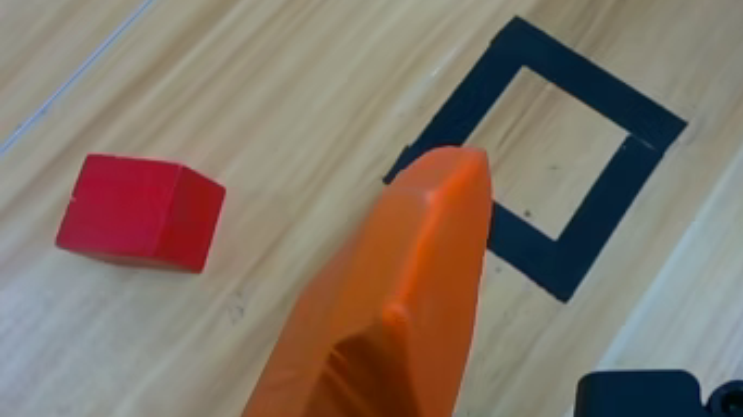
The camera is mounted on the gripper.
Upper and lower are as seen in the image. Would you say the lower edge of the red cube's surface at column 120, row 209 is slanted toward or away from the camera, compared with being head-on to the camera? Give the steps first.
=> Normal (right, down, forward): [-0.28, -0.19, -0.94]
Result: toward
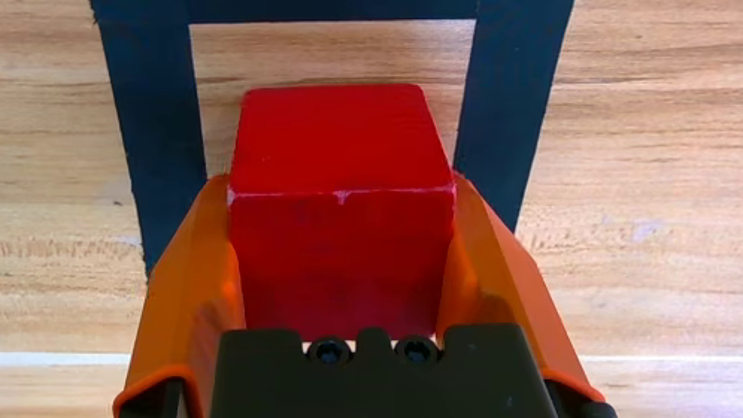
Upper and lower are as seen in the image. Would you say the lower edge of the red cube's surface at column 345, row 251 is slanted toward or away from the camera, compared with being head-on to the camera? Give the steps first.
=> Normal (right, down, forward): [0.09, 0.60, -0.79]
Result: away
